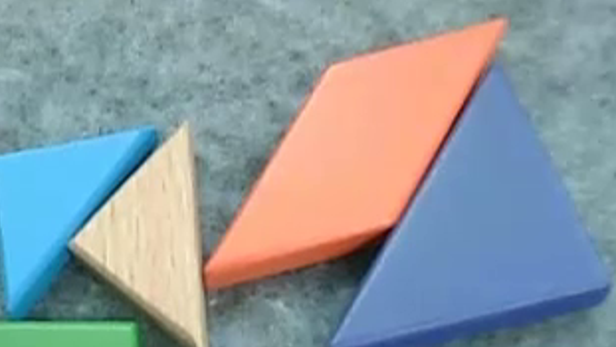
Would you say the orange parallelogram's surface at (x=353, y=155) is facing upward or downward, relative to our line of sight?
upward
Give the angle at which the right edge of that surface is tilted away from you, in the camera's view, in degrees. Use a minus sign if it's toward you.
5
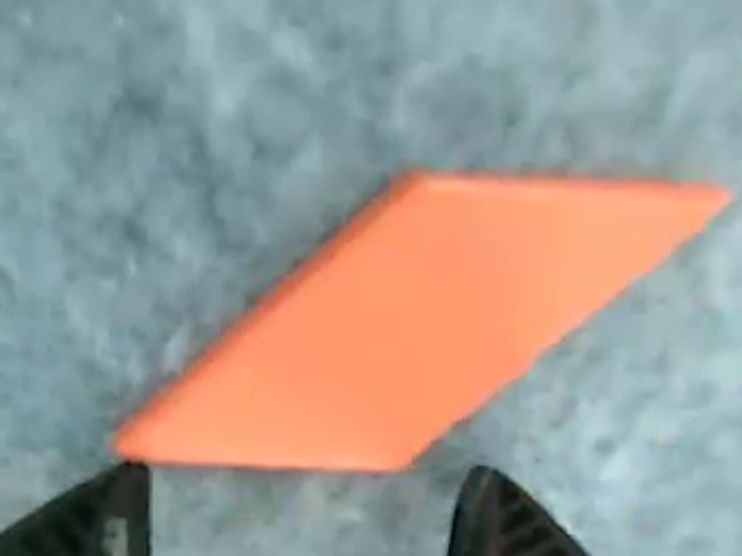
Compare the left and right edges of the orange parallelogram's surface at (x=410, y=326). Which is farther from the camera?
the right edge
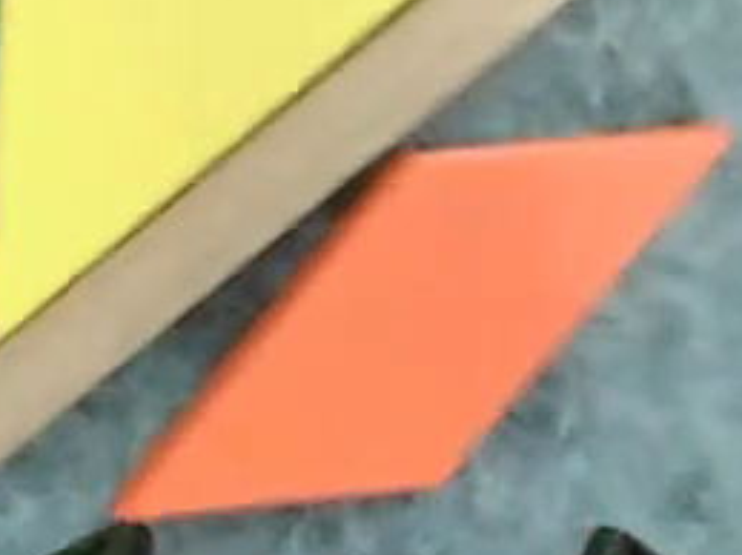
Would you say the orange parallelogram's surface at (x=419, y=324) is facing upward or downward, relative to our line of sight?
downward
